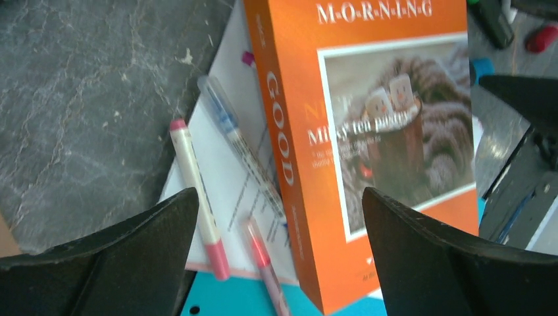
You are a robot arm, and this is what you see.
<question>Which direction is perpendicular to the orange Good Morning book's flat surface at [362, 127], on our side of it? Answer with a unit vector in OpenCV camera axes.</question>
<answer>[0.38, 0.11, -0.92]</answer>
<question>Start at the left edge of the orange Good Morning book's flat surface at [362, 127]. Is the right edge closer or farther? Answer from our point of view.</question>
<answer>farther</answer>
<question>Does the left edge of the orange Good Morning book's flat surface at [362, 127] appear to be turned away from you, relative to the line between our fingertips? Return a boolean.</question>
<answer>false</answer>
